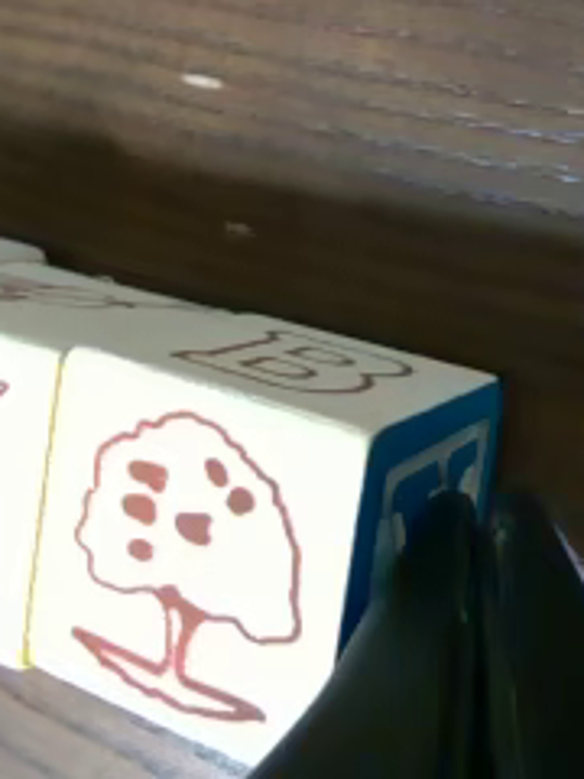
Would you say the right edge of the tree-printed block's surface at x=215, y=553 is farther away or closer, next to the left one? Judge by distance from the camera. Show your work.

Normal (right, down, forward): x=-0.47, y=0.14, z=-0.87
Result: closer

